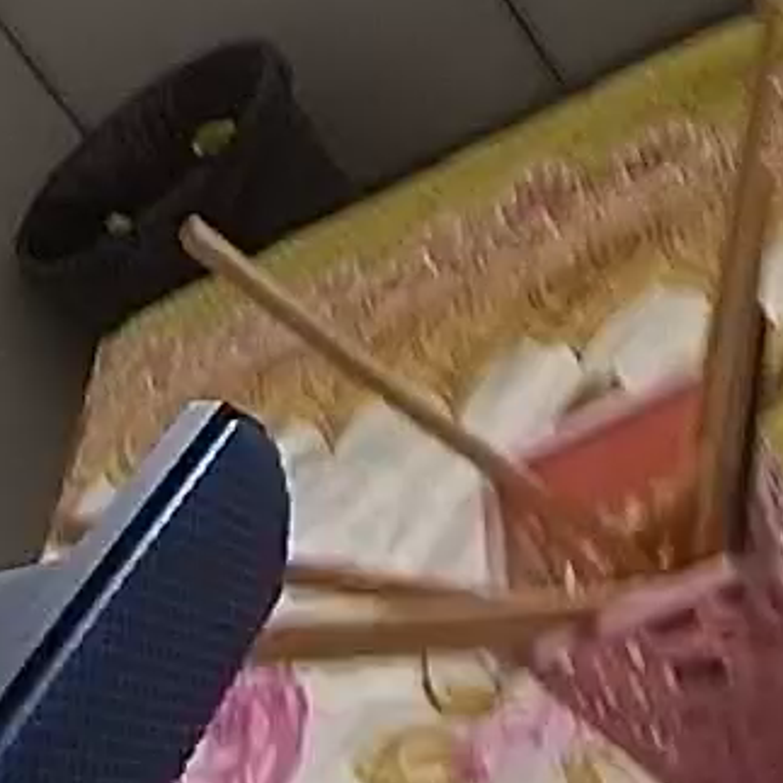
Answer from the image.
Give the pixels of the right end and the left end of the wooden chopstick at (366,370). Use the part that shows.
(554,505) and (184,227)
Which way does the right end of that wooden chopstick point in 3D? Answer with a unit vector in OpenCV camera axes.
x=0.80, y=0.58, z=-0.15
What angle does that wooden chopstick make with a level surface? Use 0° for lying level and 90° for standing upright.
49°
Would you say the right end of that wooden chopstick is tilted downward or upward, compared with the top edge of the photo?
down
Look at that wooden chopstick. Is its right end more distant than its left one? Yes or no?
no
